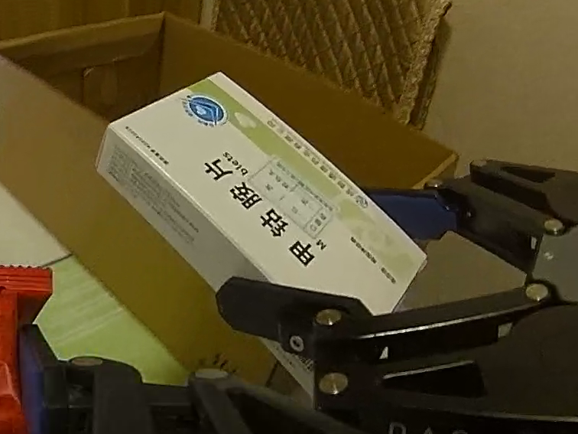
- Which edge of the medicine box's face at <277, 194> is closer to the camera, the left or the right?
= left
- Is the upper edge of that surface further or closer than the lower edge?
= further
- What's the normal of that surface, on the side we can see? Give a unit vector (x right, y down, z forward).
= [0.43, -0.60, -0.67]
